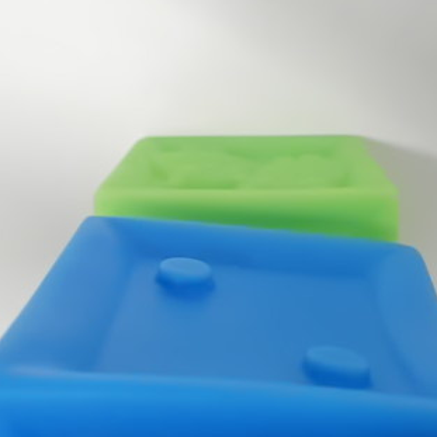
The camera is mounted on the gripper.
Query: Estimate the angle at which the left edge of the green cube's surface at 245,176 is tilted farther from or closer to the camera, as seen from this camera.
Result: 1° farther.
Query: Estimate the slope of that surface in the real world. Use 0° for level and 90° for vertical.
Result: 89°.
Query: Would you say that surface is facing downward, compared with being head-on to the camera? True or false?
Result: False.
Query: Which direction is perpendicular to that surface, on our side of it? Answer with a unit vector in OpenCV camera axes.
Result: [-0.02, -0.95, -0.30]
